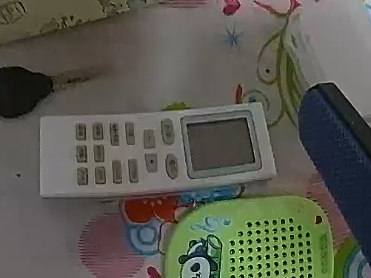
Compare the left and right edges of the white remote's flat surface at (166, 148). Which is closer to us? the left edge
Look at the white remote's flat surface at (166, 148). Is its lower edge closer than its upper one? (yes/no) yes
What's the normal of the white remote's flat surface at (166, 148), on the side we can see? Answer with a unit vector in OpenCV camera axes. (0.18, -0.31, -0.93)
